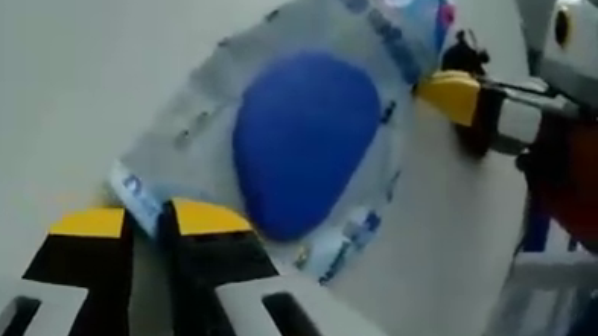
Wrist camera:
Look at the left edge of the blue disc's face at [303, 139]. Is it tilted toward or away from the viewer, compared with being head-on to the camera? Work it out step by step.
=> Normal (right, down, forward): [0.52, -0.14, -0.84]
Result: Toward.
